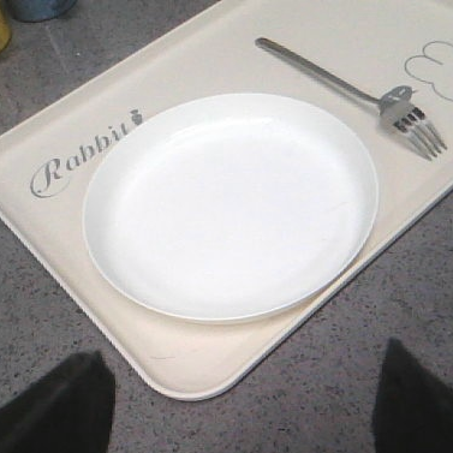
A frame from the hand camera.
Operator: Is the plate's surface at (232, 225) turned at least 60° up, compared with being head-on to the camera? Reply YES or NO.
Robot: NO
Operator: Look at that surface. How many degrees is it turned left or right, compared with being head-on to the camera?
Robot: 10° left
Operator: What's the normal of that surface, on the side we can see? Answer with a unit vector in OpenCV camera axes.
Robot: (-0.14, -0.61, -0.78)
